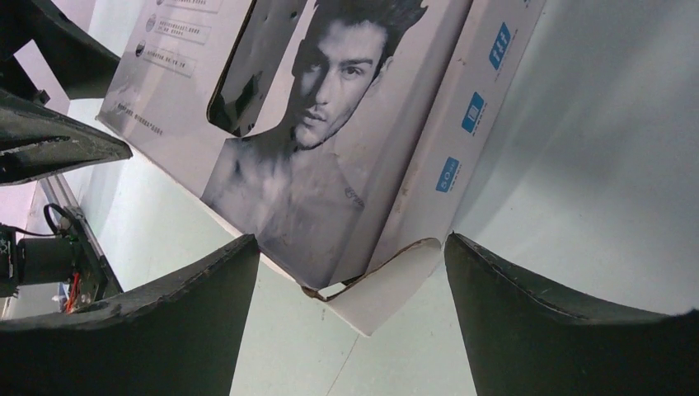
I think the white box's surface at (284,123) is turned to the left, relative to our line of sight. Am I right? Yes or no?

yes

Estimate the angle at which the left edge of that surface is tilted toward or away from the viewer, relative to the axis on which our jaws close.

33 degrees away from the viewer

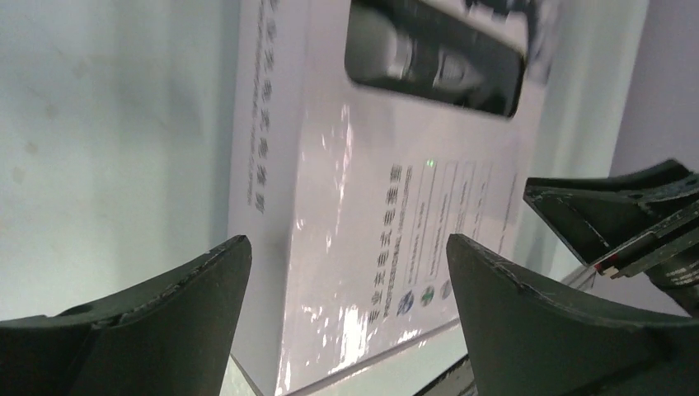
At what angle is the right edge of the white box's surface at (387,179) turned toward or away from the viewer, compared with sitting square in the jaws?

39 degrees away from the viewer

